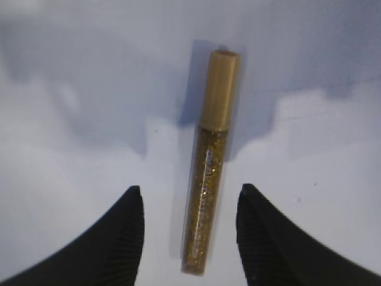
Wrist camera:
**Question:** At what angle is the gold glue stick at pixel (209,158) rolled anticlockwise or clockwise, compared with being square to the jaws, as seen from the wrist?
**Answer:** Clockwise by 5°.

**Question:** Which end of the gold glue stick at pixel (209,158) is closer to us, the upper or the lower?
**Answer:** The upper end.

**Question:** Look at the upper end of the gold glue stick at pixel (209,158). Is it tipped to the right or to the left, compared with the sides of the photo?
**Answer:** To the right.

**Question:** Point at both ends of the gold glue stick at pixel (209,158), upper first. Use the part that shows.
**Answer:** (225,50) and (192,273)

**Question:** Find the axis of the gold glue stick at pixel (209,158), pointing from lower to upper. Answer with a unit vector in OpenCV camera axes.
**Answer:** x=0.10, y=-0.87, z=-0.47

